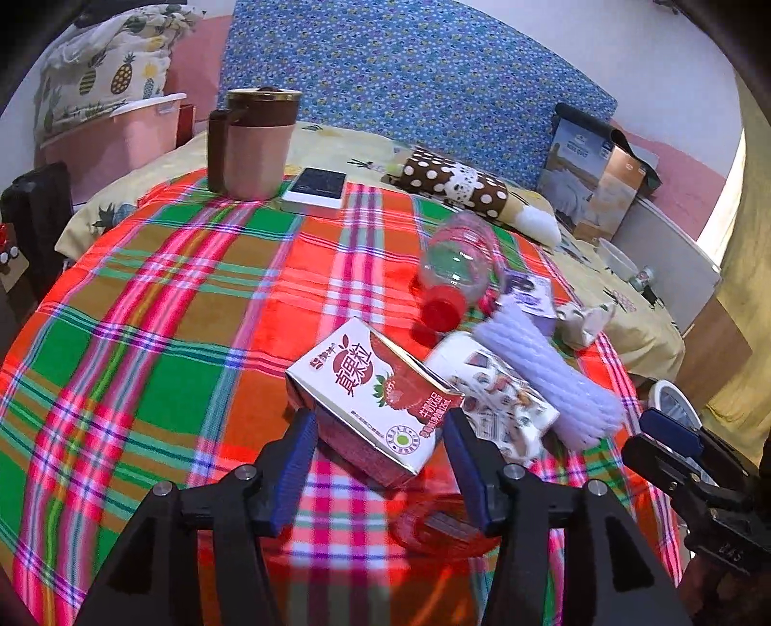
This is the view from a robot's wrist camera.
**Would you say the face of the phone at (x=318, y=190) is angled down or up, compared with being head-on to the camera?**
up

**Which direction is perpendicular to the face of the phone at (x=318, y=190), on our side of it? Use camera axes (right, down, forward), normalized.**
[0.27, -0.70, -0.66]

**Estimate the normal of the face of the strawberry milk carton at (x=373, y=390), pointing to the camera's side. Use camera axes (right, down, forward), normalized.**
[0.26, -0.67, -0.70]

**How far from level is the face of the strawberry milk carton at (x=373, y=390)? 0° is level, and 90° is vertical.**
4 deg

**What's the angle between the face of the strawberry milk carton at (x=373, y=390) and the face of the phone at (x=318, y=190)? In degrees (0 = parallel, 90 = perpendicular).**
3 deg

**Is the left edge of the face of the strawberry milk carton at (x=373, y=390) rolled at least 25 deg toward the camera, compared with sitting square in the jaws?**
no

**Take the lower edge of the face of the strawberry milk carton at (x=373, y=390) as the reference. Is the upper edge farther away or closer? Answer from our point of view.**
farther away

